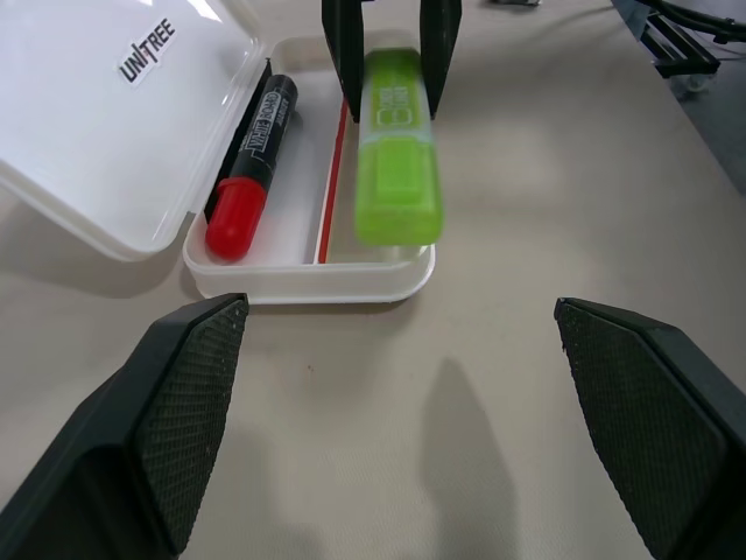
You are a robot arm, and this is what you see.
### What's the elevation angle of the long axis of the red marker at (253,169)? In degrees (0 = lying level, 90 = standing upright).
0 deg

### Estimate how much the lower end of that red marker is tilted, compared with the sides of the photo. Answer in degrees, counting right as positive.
-20

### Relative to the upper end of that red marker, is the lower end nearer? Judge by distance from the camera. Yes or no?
Yes

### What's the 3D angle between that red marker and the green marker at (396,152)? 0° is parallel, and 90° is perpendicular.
3 deg

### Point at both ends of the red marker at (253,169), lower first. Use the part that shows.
(220,257) and (287,77)

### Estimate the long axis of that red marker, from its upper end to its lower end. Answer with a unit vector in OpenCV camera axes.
(-0.07, 0.78, -0.62)

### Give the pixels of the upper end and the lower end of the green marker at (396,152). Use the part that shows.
(393,49) and (399,245)

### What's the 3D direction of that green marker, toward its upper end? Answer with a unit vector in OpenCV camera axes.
(0.01, -0.77, 0.63)

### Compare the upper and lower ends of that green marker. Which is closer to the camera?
Lower

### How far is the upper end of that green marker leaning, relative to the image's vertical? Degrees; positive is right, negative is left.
-2

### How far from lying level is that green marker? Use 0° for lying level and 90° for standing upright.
0 deg

